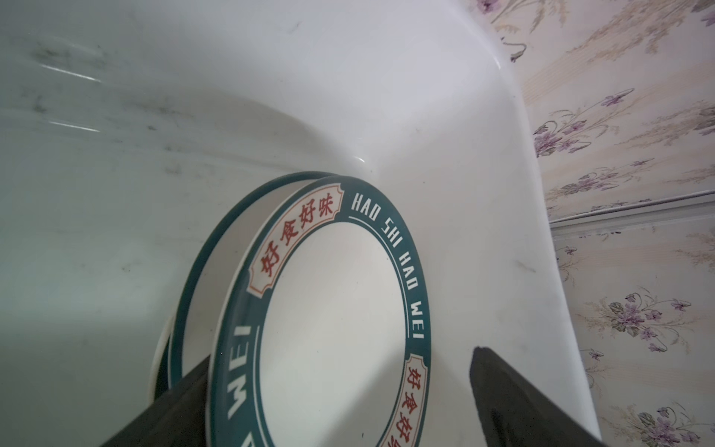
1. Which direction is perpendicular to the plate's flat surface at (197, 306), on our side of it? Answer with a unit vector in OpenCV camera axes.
[0.72, -0.18, -0.67]
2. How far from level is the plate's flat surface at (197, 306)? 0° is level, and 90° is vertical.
10 degrees
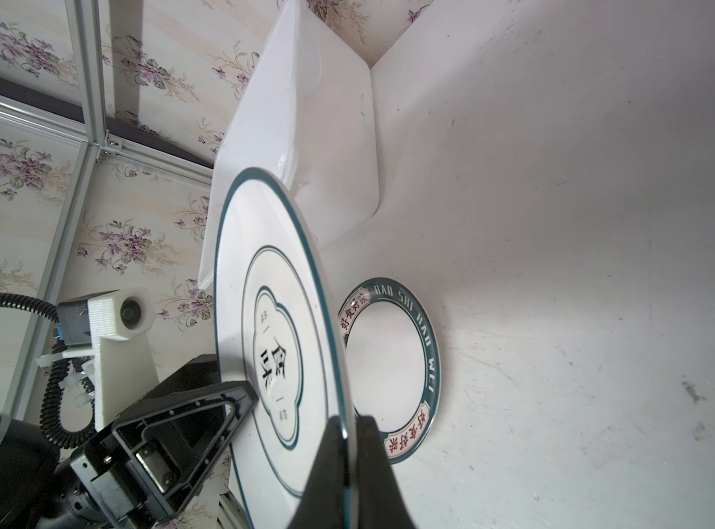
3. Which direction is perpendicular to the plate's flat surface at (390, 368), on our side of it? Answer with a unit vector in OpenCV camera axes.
[-0.78, -0.20, -0.60]
